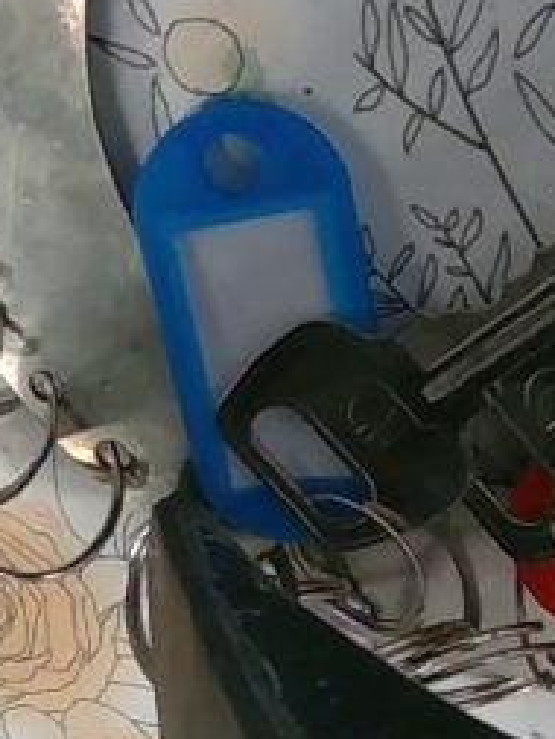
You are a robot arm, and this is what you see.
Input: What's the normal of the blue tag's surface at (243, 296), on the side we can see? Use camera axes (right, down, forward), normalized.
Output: [-0.15, 0.37, -0.92]
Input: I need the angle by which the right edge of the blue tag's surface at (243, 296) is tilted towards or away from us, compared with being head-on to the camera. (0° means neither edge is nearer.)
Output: Towards by 10°.
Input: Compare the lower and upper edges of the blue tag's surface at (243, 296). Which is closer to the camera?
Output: Upper.
